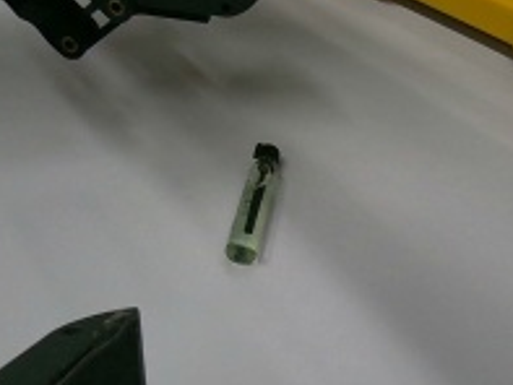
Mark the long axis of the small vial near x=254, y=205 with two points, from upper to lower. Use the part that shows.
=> x=272, y=146 and x=237, y=263
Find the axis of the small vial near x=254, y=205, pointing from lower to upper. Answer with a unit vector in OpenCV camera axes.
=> (0.21, -0.69, 0.70)
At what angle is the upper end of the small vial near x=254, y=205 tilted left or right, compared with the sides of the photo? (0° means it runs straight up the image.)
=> 16 degrees right.
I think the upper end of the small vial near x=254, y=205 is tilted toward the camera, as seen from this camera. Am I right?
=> No.
